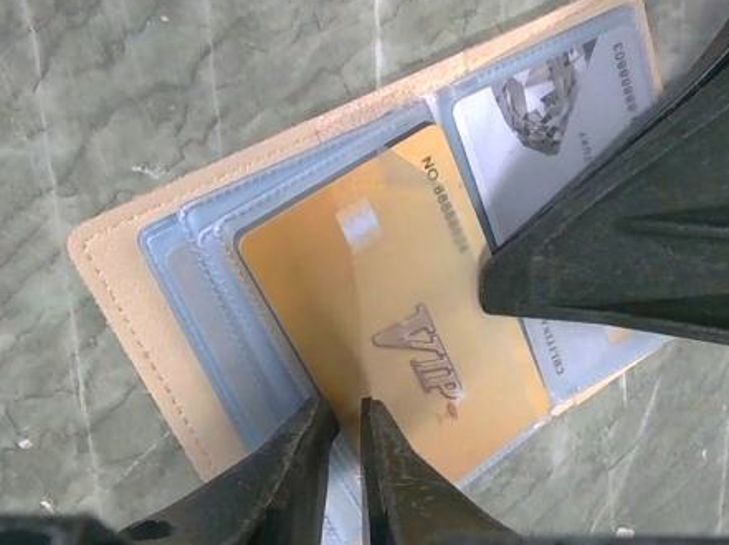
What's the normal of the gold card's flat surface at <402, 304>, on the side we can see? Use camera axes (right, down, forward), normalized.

(0.34, 0.07, -0.94)

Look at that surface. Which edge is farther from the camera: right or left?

Right.

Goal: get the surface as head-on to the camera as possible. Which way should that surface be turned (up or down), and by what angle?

Turn it 8° up.

